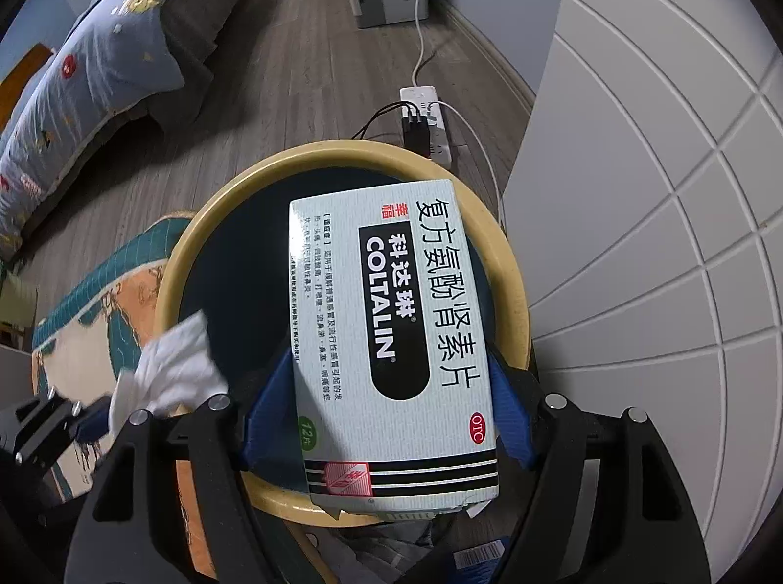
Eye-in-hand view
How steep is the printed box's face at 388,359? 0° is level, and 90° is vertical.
2°.
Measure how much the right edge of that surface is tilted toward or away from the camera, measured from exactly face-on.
Toward the camera by 7°.
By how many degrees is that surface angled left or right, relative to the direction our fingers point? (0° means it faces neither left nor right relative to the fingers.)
Left by 8°.
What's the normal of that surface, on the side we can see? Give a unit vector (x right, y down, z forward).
(-0.11, -0.22, -0.97)
